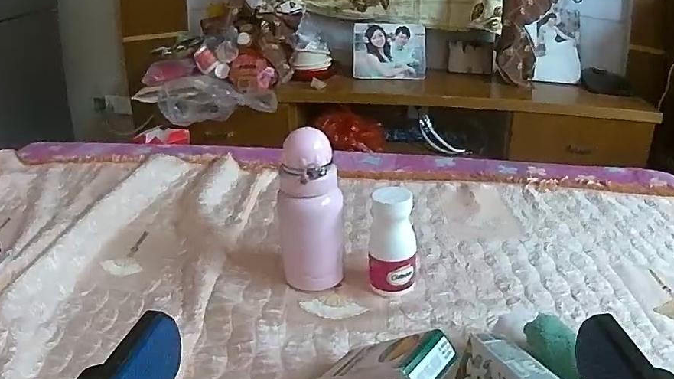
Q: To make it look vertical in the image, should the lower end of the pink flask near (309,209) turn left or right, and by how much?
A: turn it left by 5°
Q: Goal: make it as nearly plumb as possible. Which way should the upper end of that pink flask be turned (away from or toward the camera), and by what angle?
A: turn it toward the camera by 6°
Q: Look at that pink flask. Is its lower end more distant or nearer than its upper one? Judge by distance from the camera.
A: more distant
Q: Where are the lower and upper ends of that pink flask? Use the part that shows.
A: (316,291) and (302,126)
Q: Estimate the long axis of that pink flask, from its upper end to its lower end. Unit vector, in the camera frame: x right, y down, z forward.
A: (0.05, 0.94, 0.34)
